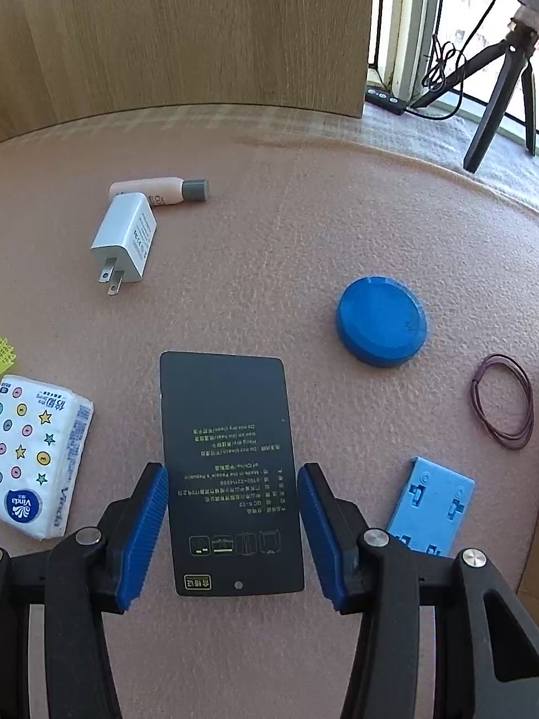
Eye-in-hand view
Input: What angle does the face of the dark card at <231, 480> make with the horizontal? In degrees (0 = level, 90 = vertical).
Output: 6 degrees
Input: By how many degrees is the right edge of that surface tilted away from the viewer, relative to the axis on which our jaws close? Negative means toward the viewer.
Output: -3
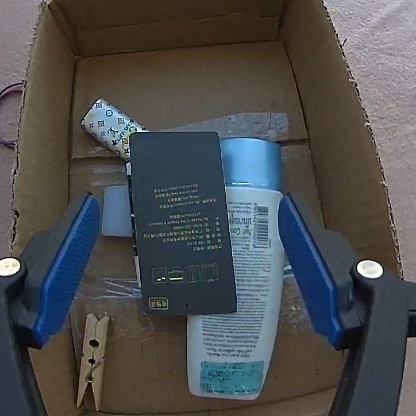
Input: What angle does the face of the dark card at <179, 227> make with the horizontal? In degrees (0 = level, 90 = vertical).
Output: 4 degrees
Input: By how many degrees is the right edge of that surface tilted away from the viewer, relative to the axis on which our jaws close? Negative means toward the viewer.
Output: -4
